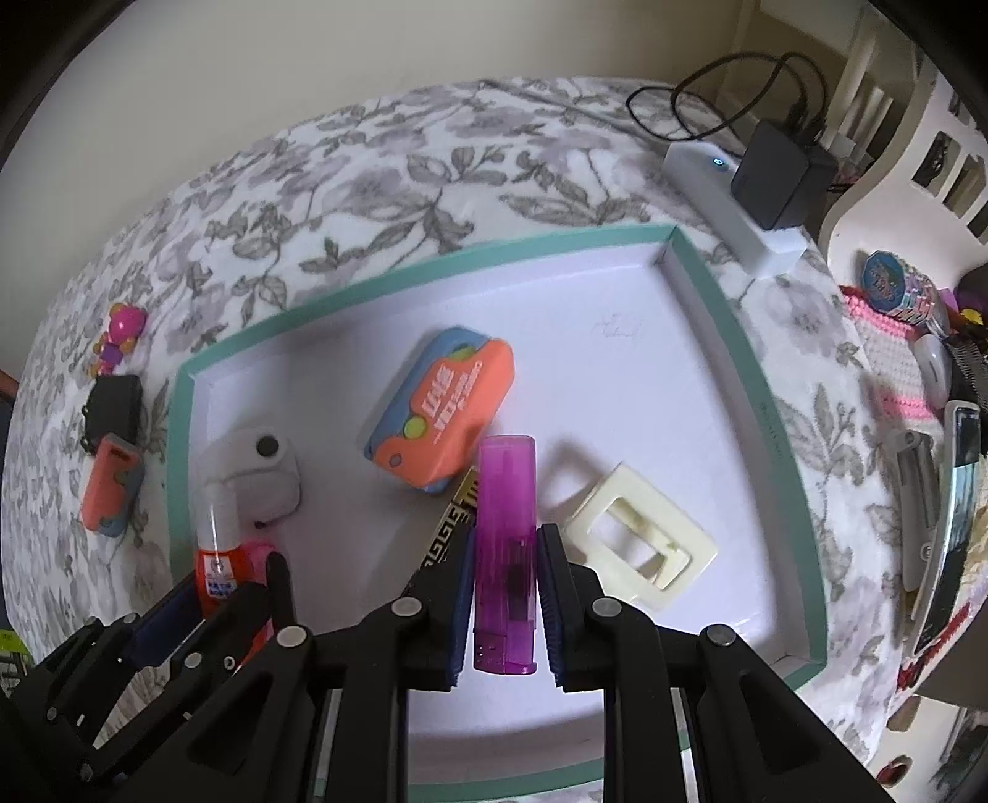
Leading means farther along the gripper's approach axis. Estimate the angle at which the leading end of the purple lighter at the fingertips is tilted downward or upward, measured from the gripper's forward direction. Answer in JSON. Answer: {"direction": "up", "degrees": 59}
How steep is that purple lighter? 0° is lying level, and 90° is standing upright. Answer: 1°
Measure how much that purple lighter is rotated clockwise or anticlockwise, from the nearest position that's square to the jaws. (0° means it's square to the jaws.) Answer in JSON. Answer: {"direction": "none", "degrees": 0}
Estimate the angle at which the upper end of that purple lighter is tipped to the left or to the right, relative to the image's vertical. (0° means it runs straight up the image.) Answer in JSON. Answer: {"direction": "none", "degrees": 0}
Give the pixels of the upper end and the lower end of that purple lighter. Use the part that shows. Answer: (506, 435) and (505, 675)
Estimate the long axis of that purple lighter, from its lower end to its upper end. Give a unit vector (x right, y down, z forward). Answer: [0.01, -0.93, 0.37]
